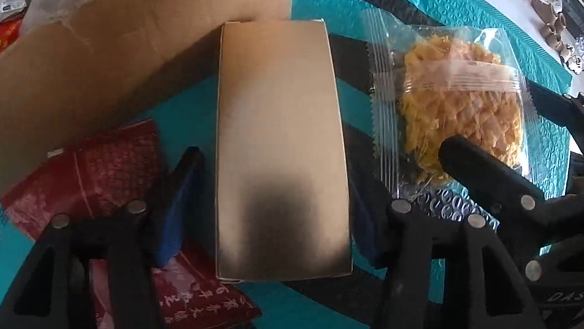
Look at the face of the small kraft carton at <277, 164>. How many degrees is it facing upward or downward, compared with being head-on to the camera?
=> 6 degrees up.
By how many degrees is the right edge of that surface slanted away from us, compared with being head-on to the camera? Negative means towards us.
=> 1
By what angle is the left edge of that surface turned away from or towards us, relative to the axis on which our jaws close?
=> 2 degrees away.
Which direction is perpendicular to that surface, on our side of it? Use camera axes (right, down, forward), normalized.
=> x=0.08, y=-0.10, z=-0.99
